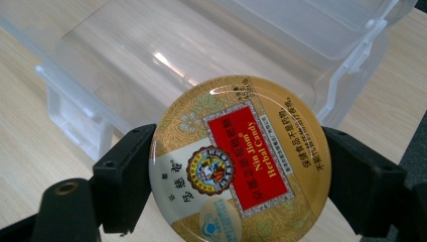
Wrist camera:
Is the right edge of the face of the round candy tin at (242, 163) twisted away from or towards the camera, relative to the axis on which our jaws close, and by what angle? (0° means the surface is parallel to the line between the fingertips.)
2° towards
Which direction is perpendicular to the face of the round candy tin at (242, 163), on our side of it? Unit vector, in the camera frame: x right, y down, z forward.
(-0.03, -0.23, -0.97)
